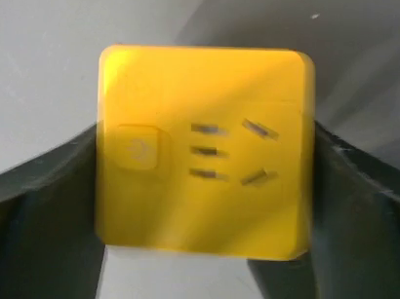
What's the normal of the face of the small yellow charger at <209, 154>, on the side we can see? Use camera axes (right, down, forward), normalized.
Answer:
(-0.13, 0.18, -0.97)
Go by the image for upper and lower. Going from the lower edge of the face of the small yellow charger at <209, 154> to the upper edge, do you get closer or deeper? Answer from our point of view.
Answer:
Closer.
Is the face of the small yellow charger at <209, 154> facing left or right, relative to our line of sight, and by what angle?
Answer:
6° left.
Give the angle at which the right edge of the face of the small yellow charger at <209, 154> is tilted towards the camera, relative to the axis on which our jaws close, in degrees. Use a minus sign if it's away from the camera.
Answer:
6
